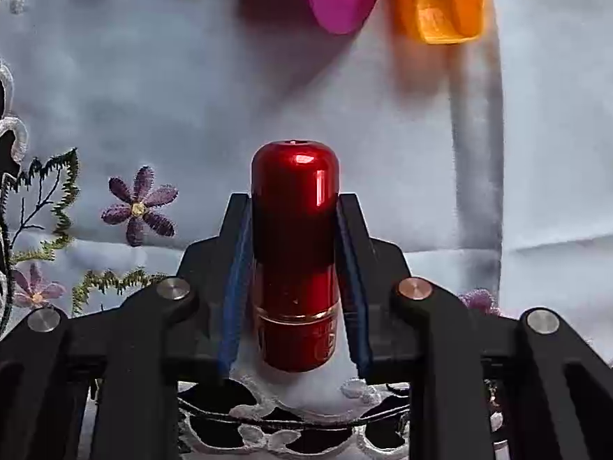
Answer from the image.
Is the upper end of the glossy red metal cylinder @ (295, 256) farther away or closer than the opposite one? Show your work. Ends: upper (296, 140); lower (293, 371)
Axis, lower to upper (right, down, forward): (0.02, -0.94, -0.35)
Result: closer
